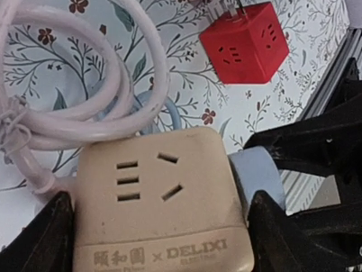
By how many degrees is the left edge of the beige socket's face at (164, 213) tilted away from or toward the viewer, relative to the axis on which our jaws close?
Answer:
Away from the viewer by 7°
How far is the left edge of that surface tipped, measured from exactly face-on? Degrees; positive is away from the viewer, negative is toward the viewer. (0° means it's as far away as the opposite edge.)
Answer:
6
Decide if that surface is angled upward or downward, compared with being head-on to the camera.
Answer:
Upward
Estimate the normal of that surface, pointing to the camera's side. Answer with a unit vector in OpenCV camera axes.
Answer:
(-0.07, -0.59, -0.80)
